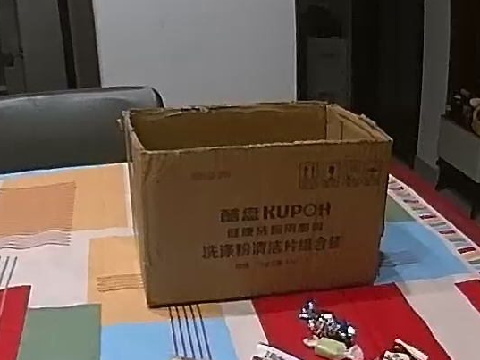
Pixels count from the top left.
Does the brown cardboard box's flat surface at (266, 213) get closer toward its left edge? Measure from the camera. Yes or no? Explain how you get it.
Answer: Normal (right, down, forward): [0.24, 0.37, -0.90]
Result: Yes
